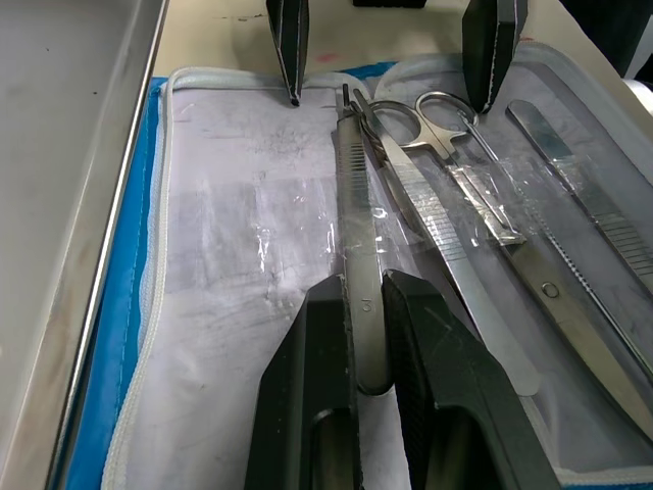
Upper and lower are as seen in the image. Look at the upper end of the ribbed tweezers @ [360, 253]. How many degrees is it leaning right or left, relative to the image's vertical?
6 deg left
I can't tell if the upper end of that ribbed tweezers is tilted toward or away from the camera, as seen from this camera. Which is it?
away from the camera
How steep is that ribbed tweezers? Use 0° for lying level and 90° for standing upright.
14 deg
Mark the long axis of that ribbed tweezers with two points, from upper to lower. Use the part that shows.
[345, 115] and [374, 394]
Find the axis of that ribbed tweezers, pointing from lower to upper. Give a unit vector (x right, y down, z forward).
x=-0.01, y=-0.71, z=0.71
